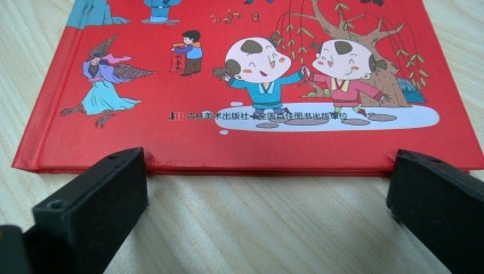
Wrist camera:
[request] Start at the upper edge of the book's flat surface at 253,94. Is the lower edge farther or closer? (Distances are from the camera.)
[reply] Closer.
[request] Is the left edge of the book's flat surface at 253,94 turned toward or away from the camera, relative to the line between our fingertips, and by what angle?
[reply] Away from the camera by 1°.
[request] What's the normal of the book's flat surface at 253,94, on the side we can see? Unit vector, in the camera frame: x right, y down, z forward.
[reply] (-0.01, -0.43, -0.90)
